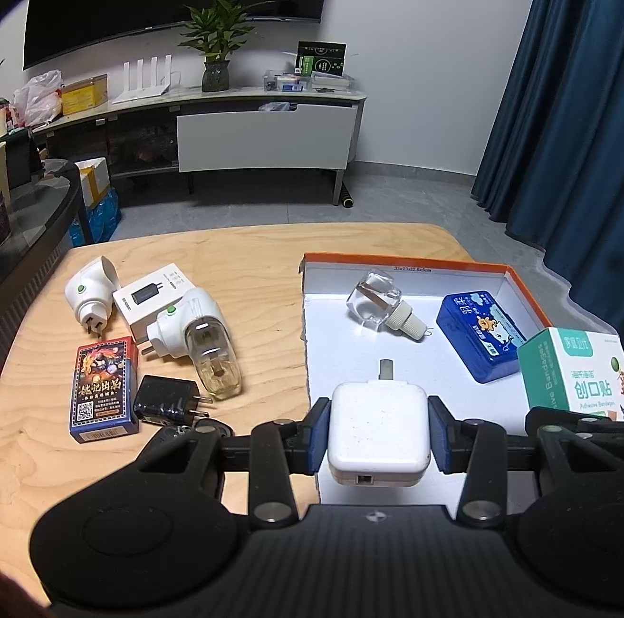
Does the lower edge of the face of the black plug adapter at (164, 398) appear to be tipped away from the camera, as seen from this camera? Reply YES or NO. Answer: NO
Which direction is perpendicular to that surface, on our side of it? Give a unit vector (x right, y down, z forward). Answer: x=0.06, y=-0.74, z=-0.67
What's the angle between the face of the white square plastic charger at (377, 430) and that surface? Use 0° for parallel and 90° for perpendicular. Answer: 10 deg.
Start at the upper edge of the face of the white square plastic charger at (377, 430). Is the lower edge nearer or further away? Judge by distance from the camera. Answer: Nearer.
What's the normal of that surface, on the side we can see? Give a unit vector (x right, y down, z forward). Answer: x=-0.10, y=-0.69, z=-0.72
